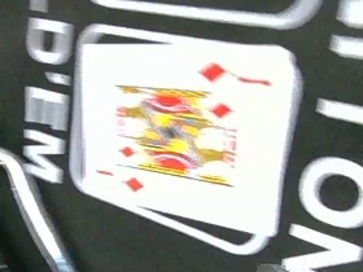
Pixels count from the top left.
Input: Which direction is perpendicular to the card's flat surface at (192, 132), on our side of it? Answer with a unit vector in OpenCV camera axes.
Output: x=-0.56, y=0.11, z=-0.82
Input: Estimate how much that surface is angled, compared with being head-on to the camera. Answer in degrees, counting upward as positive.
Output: -7
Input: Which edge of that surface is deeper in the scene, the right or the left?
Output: the left edge
